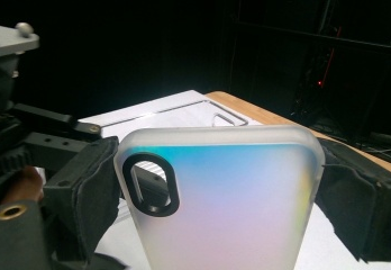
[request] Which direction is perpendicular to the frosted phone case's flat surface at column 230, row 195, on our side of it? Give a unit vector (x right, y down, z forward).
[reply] [-0.04, 0.48, -0.87]
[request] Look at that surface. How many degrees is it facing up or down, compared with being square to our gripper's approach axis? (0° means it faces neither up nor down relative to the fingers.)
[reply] 11° down
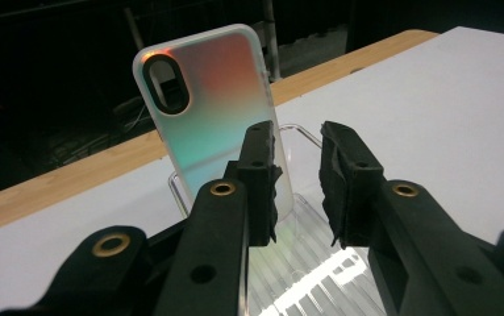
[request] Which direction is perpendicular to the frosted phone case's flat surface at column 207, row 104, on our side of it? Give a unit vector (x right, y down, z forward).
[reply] [0.42, 0.36, -0.84]
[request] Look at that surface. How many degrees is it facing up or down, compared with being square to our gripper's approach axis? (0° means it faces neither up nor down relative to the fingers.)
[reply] 7° down
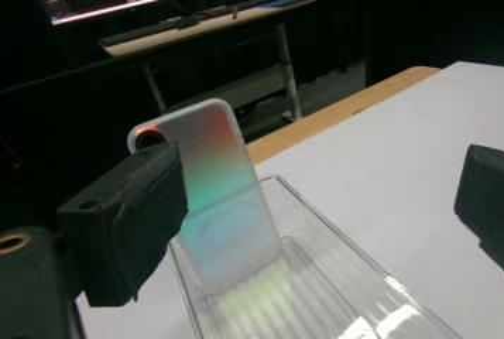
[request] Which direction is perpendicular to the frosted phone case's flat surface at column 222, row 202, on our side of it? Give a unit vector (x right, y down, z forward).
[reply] [0.34, 0.25, -0.91]
